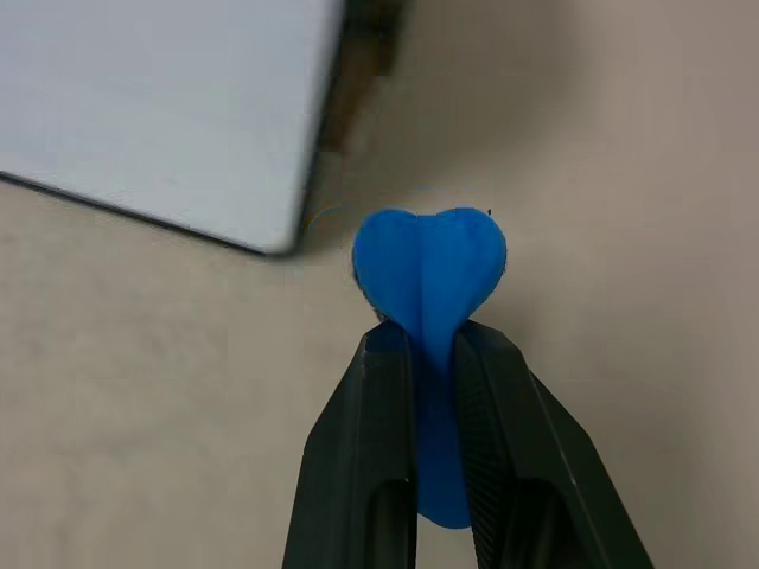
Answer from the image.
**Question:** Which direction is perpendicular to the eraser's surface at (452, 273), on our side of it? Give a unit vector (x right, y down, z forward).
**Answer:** (-0.16, -0.32, -0.93)

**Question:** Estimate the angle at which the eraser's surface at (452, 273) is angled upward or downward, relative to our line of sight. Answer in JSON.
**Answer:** {"direction": "up", "degrees": 20}

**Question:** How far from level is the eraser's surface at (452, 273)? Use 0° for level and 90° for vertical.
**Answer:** 20°.

